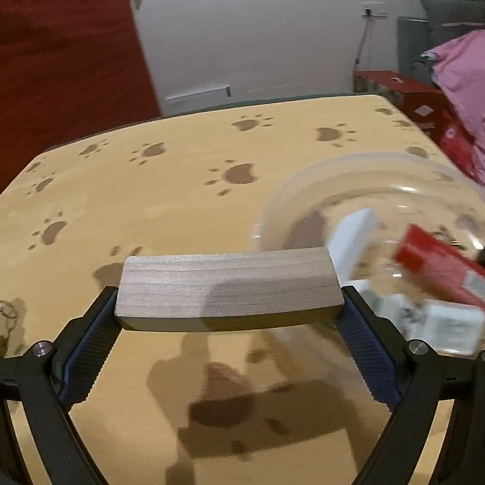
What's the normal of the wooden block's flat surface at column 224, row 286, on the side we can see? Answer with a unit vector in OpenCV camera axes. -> [0.01, -0.57, -0.82]
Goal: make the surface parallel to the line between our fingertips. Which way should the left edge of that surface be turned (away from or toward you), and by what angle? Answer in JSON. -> {"turn": "toward", "degrees": 1}
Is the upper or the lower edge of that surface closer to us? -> lower
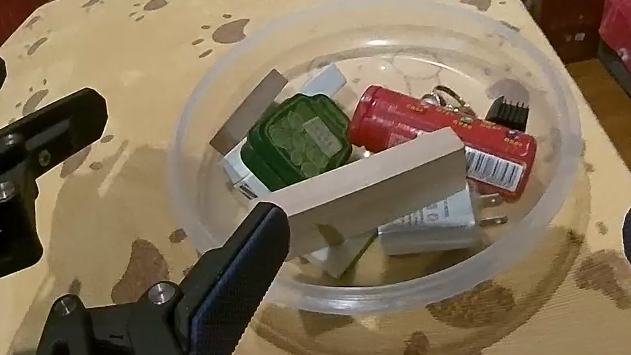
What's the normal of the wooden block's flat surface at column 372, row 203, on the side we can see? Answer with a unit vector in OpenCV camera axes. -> [0.23, 0.69, -0.69]
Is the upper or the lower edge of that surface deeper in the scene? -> lower
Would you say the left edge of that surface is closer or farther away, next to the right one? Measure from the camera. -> closer
